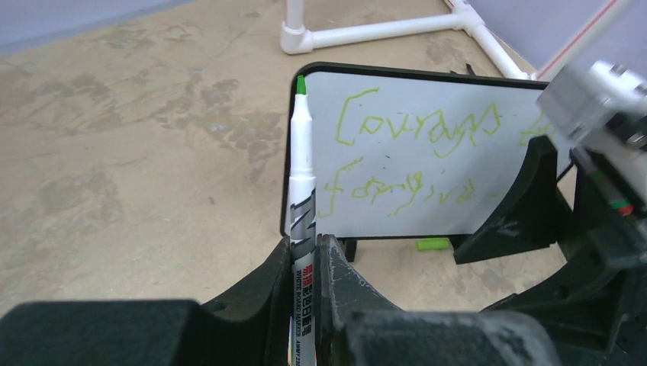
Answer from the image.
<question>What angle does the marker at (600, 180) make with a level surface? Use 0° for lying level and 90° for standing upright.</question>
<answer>20°</answer>
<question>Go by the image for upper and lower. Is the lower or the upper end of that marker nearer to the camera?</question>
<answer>The lower end</answer>
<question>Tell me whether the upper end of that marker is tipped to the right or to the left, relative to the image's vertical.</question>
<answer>To the left</answer>
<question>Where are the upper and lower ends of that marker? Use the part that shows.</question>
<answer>(575, 148) and (629, 215)</answer>
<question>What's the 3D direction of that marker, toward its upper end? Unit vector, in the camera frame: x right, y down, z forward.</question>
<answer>(0.10, -0.66, 0.74)</answer>
